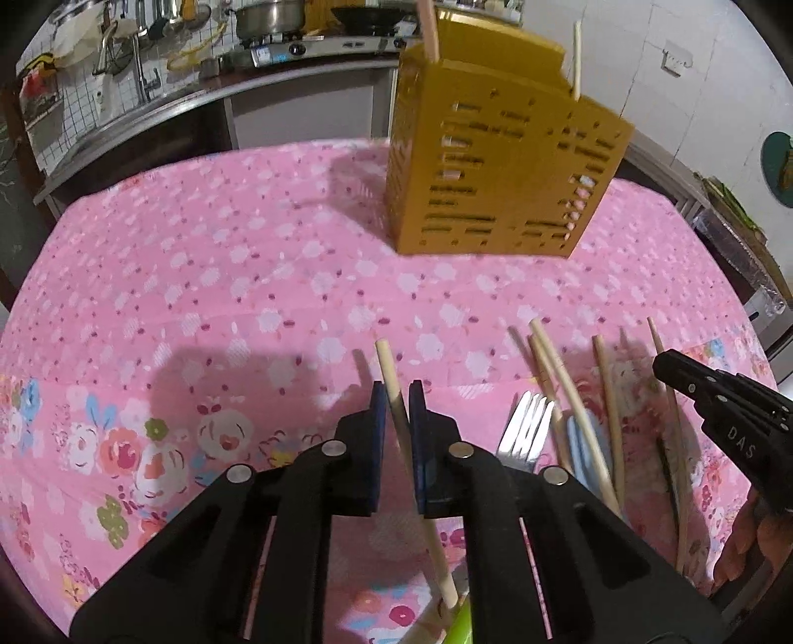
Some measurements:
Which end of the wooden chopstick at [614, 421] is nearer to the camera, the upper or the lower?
lower
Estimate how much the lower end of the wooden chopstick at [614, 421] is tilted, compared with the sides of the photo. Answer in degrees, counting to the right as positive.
8
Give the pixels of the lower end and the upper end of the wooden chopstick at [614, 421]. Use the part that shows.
[620, 508] and [596, 335]
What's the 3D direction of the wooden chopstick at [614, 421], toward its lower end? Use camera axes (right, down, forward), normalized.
[-0.11, 0.82, -0.56]
